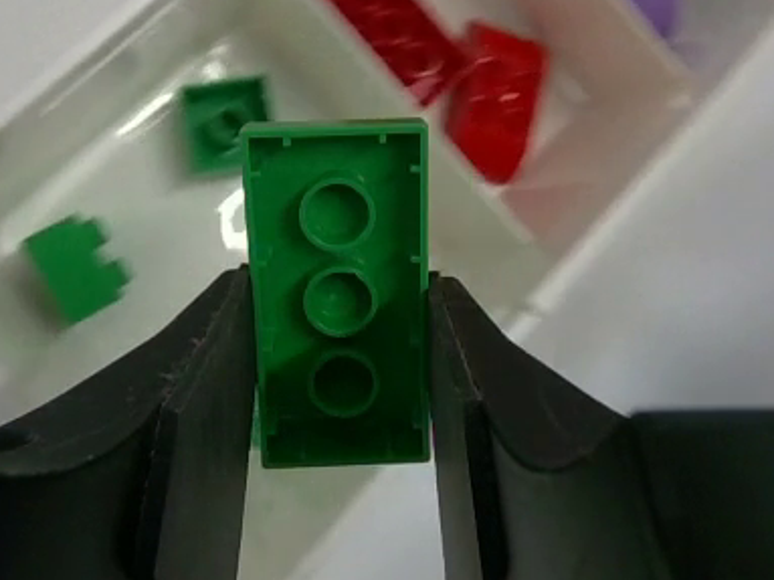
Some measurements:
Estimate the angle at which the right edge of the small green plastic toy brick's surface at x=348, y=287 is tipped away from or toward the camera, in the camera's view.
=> 2 degrees away from the camera
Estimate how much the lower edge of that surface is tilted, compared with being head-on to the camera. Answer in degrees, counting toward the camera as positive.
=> -17
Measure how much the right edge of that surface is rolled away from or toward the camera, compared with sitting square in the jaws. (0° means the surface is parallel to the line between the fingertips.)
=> 3 degrees away from the camera
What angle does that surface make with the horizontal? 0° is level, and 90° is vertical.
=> 19 degrees
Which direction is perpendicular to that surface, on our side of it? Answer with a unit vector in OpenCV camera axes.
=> (0.07, 0.29, -0.95)
